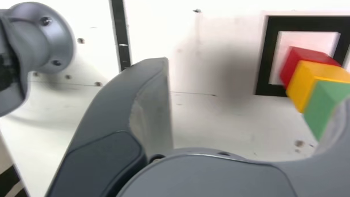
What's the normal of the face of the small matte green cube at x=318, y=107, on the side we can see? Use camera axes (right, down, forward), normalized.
(-1.00, -0.09, -0.01)

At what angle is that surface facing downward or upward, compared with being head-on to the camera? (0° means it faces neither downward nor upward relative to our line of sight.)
7° up.

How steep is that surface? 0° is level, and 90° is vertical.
84°.

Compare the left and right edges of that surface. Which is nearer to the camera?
Right.

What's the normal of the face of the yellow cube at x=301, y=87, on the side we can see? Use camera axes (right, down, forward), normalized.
(-0.99, -0.15, 0.06)

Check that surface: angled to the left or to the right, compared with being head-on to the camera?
Left.

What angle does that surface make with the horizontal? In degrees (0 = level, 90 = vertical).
89°.

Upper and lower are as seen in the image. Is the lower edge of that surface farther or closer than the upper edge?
Closer.

